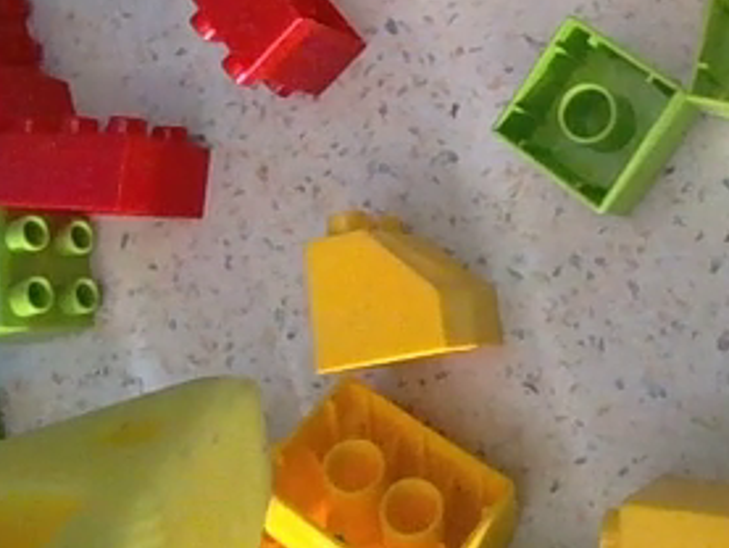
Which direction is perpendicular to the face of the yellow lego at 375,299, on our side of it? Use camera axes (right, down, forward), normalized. [-0.50, -0.04, -0.86]
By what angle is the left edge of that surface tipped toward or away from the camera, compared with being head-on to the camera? Away by 30 degrees
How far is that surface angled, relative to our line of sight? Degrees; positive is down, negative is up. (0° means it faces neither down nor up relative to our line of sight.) -1
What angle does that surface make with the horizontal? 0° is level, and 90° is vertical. 1 degree
